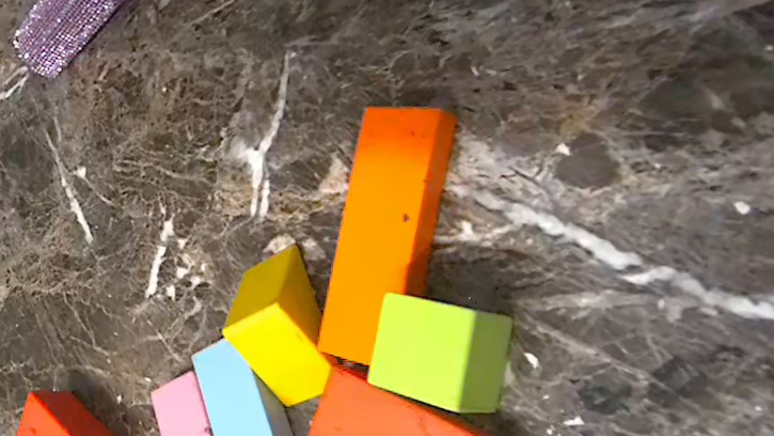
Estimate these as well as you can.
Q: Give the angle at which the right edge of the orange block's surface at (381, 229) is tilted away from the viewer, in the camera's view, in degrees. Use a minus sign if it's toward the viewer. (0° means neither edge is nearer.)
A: -27
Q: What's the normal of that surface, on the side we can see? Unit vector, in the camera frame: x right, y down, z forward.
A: x=-0.44, y=-0.15, z=-0.88
